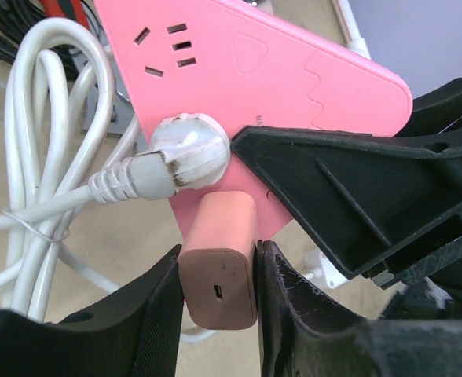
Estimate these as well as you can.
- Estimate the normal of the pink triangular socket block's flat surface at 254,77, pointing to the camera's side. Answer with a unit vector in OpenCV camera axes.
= (-0.05, 0.45, -0.89)
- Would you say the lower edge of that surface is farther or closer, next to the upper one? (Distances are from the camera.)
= farther
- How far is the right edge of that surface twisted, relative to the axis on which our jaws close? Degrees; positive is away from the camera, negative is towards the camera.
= -1
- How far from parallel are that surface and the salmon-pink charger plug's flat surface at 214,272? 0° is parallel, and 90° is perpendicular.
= 6°
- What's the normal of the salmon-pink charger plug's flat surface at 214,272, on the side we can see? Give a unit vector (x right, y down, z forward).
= (-0.11, 0.36, -0.92)
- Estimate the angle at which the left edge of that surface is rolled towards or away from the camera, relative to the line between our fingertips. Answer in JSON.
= {"direction": "away", "degrees": 5}
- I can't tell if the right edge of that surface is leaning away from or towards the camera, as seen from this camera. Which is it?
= towards
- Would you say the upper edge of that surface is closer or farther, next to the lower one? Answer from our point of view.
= closer
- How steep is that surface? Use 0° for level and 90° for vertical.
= 52°
